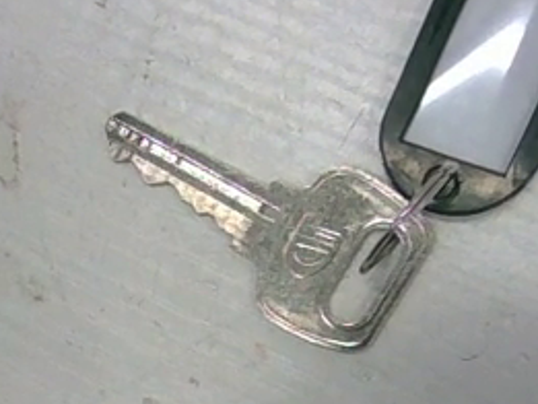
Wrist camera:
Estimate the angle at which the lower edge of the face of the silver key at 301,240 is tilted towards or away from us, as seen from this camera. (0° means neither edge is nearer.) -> 2 degrees towards us
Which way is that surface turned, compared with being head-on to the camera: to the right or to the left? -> to the left
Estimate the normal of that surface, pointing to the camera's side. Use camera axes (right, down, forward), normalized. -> x=-0.22, y=-0.07, z=-0.97
